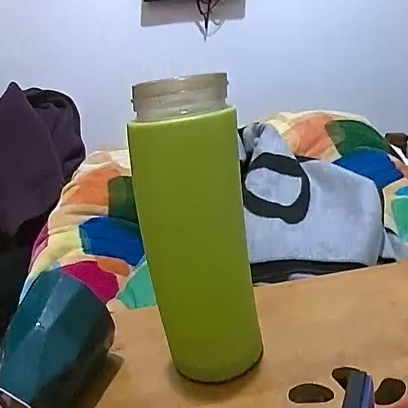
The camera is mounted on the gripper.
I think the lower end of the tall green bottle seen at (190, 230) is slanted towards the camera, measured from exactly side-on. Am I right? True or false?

false

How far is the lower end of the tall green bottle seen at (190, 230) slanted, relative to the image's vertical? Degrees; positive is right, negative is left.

7

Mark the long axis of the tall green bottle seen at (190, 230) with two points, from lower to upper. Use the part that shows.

(220, 381) and (180, 77)

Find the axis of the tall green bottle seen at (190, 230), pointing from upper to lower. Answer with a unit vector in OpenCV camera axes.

[0.11, 0.94, 0.32]

